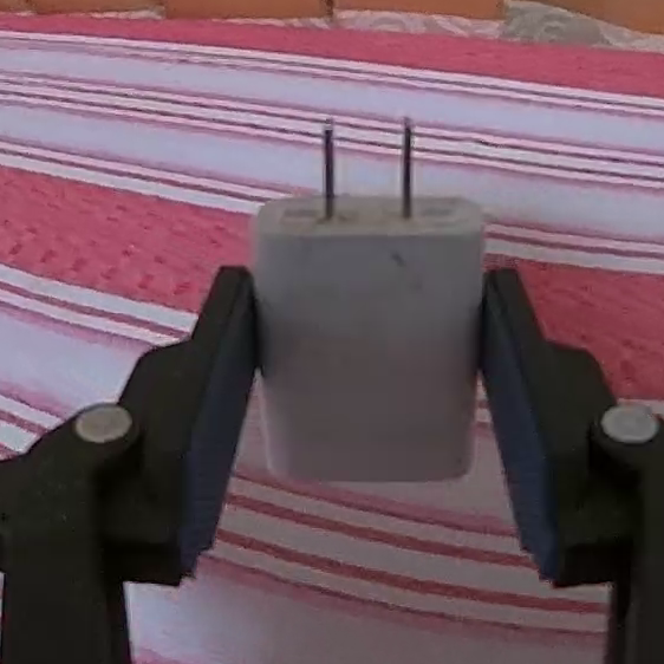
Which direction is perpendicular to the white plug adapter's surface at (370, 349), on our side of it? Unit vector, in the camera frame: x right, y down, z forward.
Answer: x=-0.07, y=0.52, z=-0.85
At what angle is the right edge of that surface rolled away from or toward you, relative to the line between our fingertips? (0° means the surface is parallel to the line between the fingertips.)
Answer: 2 degrees toward me
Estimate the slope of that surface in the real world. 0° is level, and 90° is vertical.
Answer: 72 degrees
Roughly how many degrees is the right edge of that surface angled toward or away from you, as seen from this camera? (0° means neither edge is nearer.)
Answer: 2 degrees toward me
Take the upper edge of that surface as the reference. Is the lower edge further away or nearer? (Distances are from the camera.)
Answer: further away
